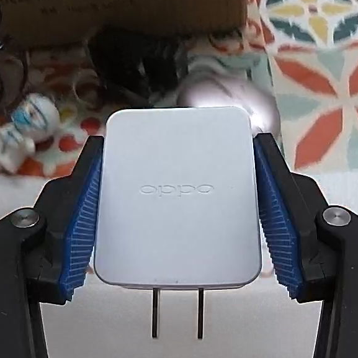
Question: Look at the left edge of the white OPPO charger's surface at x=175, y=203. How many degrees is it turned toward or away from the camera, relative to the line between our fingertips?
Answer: Away by 6 deg.

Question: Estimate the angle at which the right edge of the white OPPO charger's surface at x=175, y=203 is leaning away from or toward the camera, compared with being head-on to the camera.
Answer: Toward by 6 deg.

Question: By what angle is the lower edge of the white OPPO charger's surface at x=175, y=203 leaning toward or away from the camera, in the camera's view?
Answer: Toward by 16 deg.

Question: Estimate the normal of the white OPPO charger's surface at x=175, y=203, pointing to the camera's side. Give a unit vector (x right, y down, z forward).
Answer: [-0.10, -0.33, -0.94]

